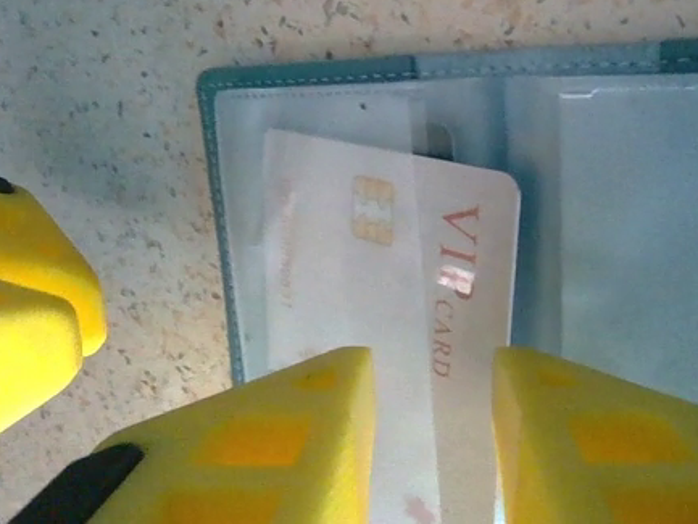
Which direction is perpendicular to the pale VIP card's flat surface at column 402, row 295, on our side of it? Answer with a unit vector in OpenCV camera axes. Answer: [-0.70, 0.22, -0.68]
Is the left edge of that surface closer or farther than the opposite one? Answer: Farther.
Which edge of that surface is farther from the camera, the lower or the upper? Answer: Lower.
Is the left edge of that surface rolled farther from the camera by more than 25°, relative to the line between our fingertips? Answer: Yes.
